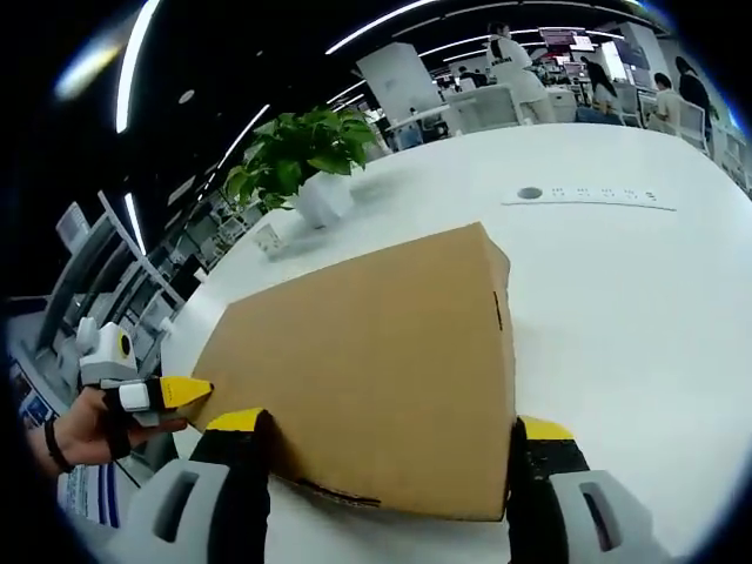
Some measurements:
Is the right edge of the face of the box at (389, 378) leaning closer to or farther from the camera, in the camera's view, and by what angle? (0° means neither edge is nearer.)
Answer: Closer to the camera by 29 deg
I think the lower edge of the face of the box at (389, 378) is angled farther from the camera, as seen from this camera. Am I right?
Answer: No
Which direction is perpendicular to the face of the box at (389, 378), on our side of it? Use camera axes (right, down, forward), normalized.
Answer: x=-0.47, y=-0.67, z=-0.57
